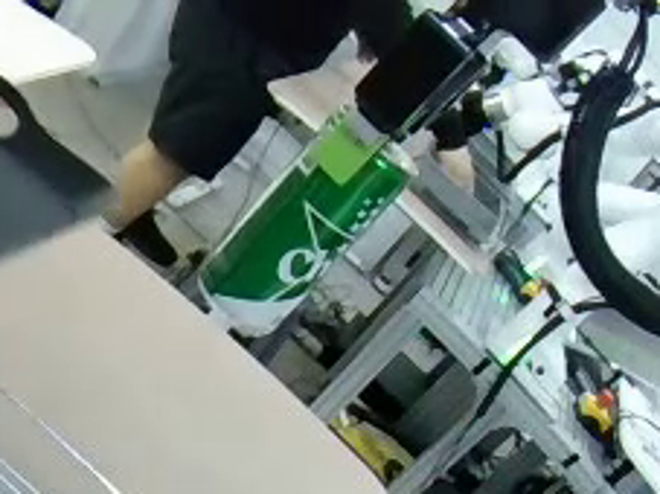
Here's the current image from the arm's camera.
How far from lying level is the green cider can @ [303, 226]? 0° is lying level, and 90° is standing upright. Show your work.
Ends: upper [386, 137]; lower [219, 316]
Axis, lower to upper (right, down, forward): x=0.61, y=-0.62, z=-0.50
Up: x=0.63, y=-0.70, z=-0.32
Result: 79°

